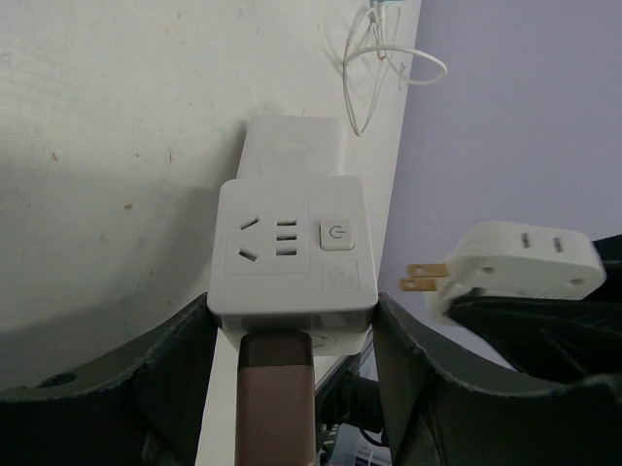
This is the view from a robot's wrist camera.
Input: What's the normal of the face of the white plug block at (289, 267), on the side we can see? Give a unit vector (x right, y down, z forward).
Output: (-0.02, -0.53, -0.85)
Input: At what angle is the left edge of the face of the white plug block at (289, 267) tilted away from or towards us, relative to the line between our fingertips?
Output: 1° away from us
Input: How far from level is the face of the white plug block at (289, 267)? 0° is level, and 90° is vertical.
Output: 79°
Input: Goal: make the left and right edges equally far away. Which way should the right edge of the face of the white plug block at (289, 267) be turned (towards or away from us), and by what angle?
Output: Turn it 5° away from us
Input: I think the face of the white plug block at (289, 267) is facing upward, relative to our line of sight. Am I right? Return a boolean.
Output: True
